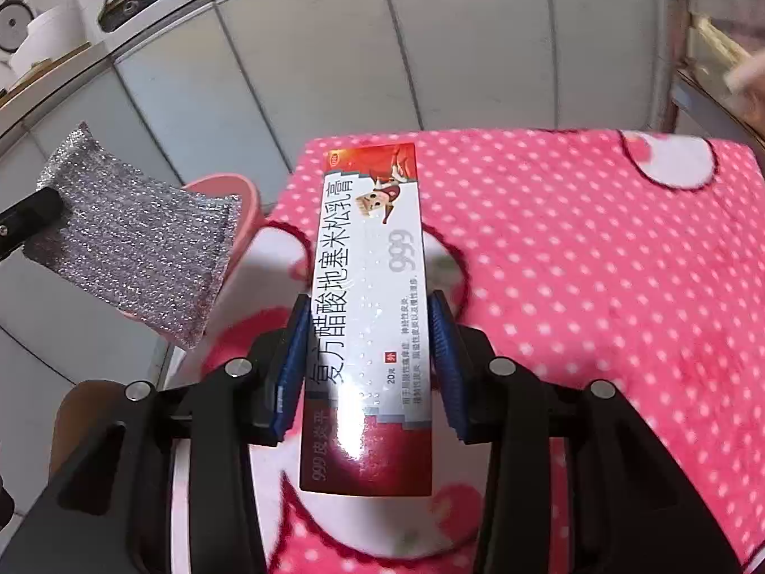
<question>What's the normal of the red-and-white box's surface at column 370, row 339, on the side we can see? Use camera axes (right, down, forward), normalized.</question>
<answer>x=-0.11, y=-0.38, z=-0.92</answer>
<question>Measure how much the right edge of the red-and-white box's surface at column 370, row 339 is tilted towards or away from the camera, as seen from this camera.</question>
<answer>towards by 8 degrees</answer>
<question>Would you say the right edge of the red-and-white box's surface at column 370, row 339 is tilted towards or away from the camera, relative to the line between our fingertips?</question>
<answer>towards</answer>
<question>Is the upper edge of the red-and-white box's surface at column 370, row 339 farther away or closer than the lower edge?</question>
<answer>farther away</answer>
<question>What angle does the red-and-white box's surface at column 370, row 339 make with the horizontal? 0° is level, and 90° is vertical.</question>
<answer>13 degrees</answer>
